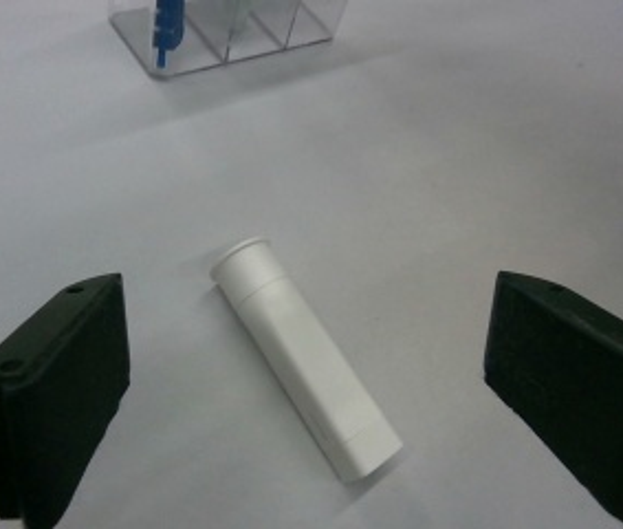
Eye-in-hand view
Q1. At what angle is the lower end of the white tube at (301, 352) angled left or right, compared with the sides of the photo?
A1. 32 degrees right.

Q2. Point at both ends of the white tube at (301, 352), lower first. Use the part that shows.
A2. (374, 469) and (235, 246)

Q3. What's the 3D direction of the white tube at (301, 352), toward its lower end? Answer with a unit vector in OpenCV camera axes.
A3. (0.54, 0.80, -0.26)

